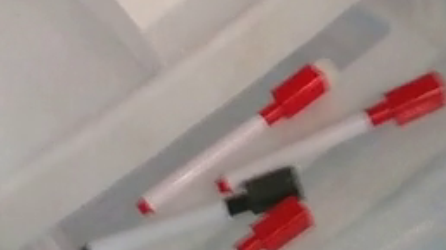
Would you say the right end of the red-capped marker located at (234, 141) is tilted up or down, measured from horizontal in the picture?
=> up
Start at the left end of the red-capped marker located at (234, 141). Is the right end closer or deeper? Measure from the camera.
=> deeper
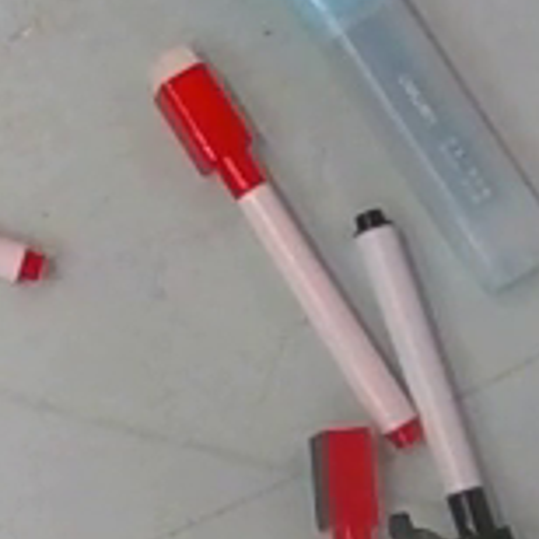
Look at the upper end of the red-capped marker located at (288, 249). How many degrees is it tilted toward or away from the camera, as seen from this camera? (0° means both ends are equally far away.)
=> away by 2 deg
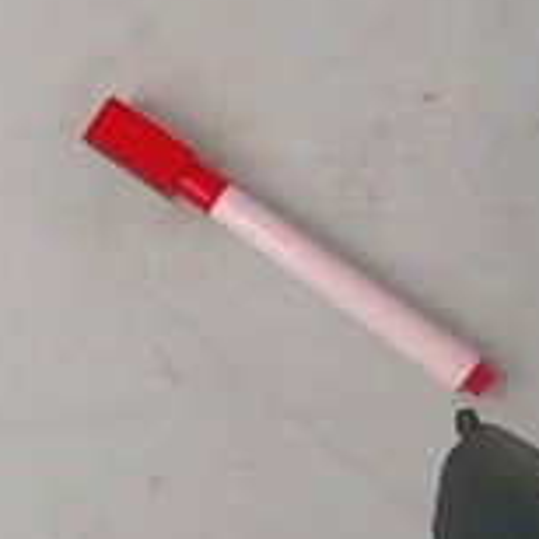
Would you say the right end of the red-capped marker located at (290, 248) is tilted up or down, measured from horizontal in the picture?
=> down
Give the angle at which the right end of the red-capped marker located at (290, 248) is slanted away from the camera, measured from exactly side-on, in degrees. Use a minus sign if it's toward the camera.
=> -1
